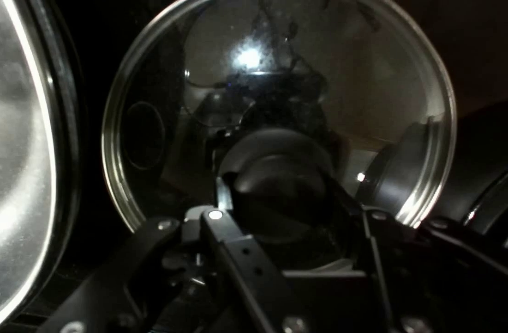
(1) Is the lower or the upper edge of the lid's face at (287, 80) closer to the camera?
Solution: The upper edge.
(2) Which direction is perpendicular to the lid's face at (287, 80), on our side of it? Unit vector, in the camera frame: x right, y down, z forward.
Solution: x=0.06, y=0.39, z=-0.92
